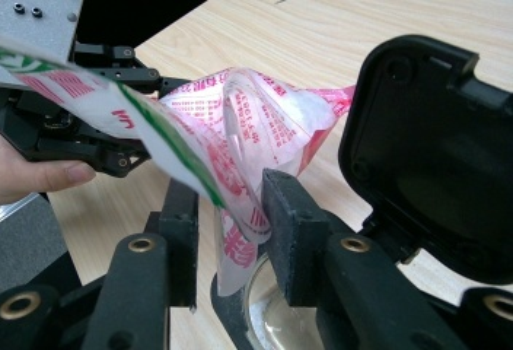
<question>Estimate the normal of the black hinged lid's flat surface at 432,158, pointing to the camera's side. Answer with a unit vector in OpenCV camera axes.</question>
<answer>[-0.81, 0.46, -0.38]</answer>
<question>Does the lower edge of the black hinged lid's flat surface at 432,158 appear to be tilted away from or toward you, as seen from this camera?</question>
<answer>Away from me</answer>
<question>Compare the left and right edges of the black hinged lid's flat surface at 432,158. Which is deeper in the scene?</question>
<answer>The left edge</answer>
